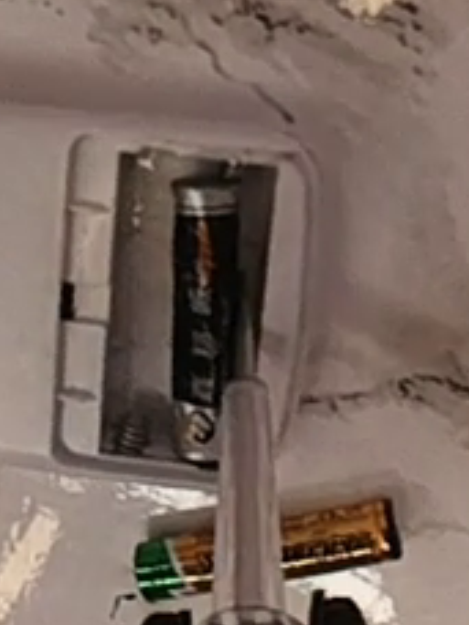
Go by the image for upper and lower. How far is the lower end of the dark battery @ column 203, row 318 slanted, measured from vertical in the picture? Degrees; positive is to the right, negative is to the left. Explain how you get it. Ends: lower column 195, row 458; upper column 212, row 178
Result: -3
